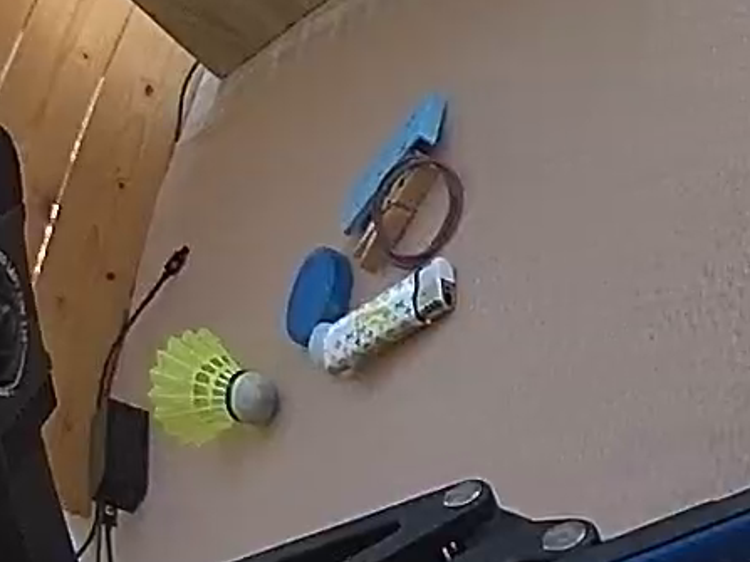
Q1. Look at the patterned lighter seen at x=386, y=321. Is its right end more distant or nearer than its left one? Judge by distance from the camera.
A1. Nearer

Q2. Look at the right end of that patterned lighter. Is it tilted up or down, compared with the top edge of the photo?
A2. Up

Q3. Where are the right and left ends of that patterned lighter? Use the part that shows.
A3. x=459, y=279 and x=314, y=364

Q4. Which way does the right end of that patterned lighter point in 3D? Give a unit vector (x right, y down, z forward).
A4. (0.66, -0.38, -0.65)

